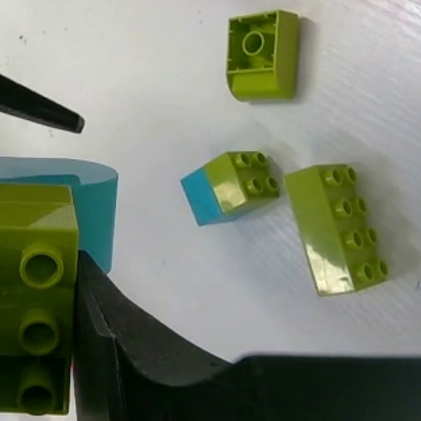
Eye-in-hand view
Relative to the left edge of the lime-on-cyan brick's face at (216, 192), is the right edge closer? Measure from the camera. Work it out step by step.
Normal (right, down, forward): x=-0.60, y=0.07, z=-0.79
Result: Yes
